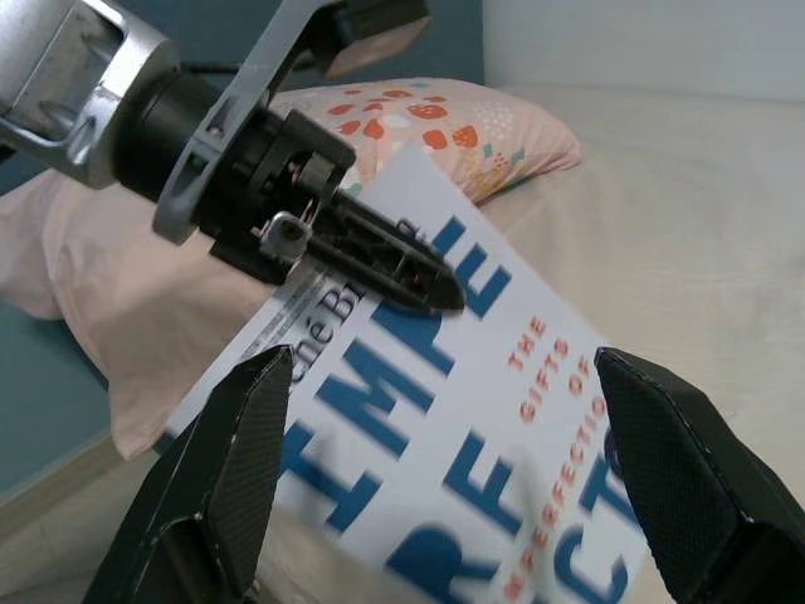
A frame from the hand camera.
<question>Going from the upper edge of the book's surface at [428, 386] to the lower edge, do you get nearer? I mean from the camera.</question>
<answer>Yes</answer>
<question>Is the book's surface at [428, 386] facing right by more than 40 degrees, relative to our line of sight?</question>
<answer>No</answer>
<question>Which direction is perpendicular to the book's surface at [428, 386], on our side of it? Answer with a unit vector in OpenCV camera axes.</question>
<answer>[0.37, -0.29, -0.88]</answer>
